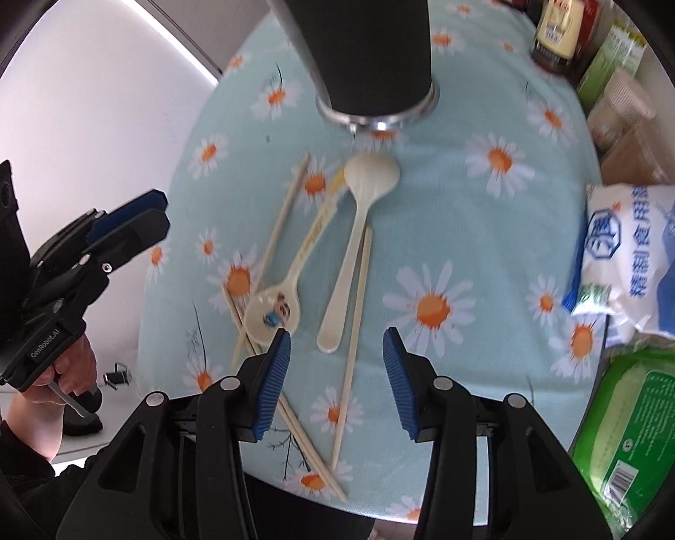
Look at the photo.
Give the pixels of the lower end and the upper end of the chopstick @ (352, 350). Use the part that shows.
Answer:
(332, 470) and (369, 227)
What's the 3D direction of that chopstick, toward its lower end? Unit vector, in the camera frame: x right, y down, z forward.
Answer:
[-0.13, 0.99, -0.10]
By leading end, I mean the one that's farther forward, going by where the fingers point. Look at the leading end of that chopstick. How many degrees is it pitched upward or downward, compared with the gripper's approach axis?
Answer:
Up by 70 deg
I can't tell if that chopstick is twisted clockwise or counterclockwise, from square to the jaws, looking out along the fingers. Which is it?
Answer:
CW
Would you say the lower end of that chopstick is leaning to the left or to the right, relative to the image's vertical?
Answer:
Left
